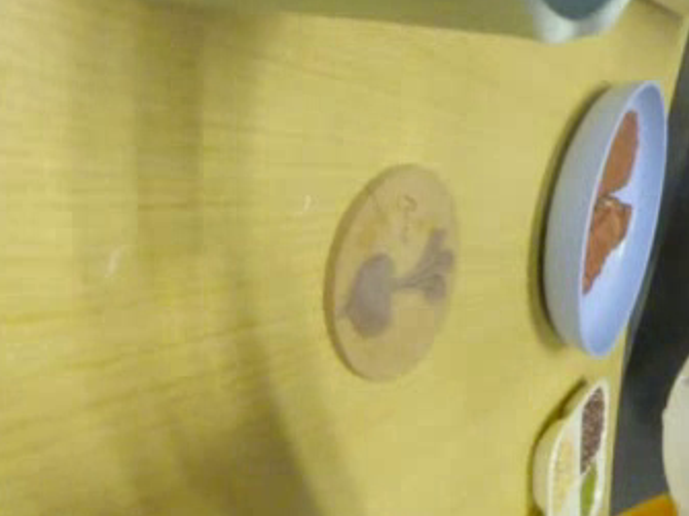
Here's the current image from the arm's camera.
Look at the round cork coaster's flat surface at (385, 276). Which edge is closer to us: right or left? left
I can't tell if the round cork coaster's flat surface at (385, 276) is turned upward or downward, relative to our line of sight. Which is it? down
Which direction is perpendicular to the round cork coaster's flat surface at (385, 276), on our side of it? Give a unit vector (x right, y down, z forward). x=0.72, y=0.20, z=-0.67
